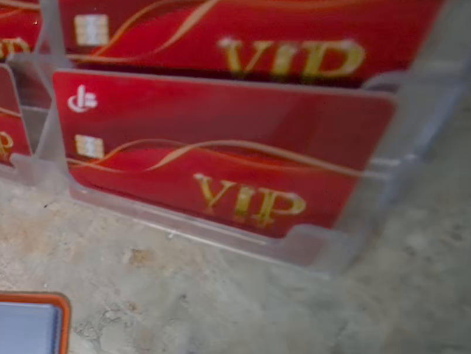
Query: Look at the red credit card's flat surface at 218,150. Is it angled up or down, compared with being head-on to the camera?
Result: Down
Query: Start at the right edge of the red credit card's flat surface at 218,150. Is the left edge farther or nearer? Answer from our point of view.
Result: Farther
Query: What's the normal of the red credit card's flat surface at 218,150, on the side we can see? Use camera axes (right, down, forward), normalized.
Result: [-0.36, 0.62, -0.69]
